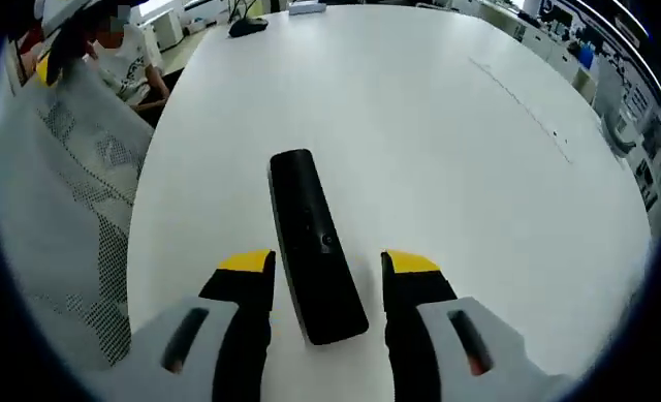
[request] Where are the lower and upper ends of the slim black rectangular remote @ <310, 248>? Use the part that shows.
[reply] <337, 341> and <288, 151>
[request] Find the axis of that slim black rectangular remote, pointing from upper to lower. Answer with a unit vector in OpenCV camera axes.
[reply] [0.27, 0.82, -0.50]
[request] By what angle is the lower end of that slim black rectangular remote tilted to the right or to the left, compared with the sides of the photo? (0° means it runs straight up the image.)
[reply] 14° right.
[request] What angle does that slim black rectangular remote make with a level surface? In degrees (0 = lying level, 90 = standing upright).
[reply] 3°.
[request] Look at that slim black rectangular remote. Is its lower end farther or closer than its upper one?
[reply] Closer.
